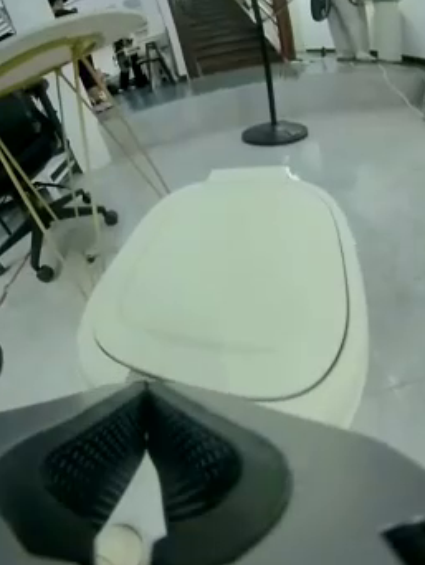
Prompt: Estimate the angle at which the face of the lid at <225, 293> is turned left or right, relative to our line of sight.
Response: Left by 5°.

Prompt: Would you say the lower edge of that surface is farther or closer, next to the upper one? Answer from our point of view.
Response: Closer.

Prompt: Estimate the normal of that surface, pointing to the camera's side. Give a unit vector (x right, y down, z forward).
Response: (-0.11, -0.61, -0.78)

